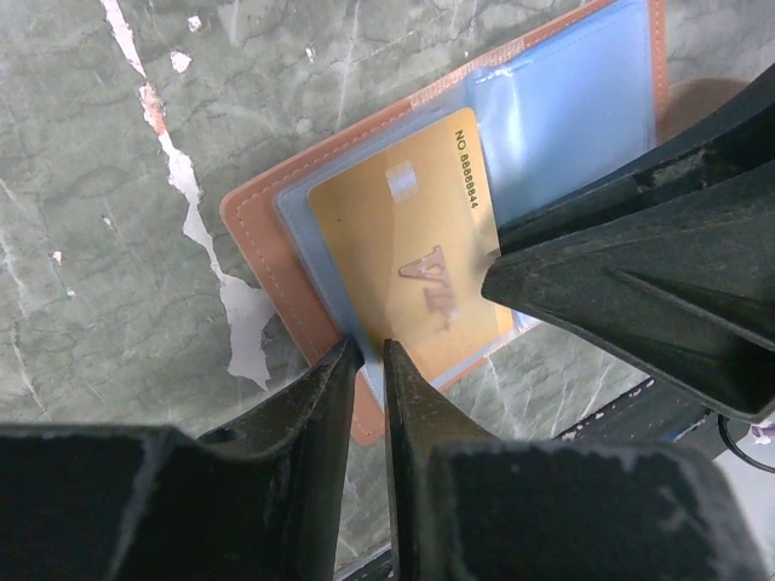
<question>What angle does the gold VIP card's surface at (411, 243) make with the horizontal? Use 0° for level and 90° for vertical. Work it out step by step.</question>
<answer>Normal (right, down, forward): x=0.39, y=0.41, z=-0.82
Up: x=0.47, y=0.37, z=-0.81
Result: 5 degrees</answer>
